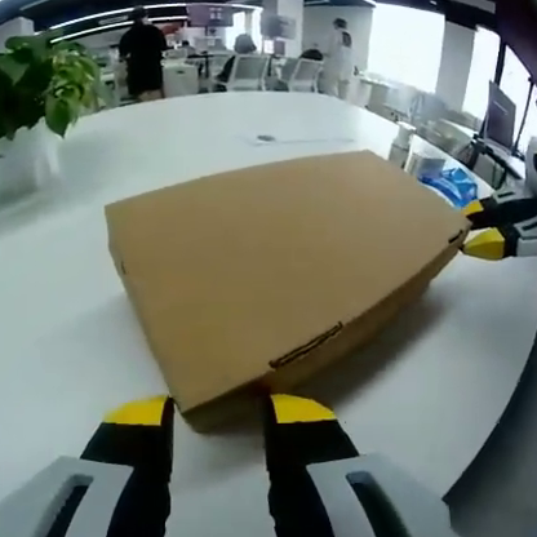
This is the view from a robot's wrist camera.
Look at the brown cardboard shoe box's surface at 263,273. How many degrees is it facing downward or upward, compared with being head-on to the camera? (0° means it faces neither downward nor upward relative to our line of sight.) 42 deg up
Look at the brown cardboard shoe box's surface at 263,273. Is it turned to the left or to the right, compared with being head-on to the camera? Right
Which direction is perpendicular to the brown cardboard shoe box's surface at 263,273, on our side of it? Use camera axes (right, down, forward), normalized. x=0.12, y=-0.67, z=-0.73
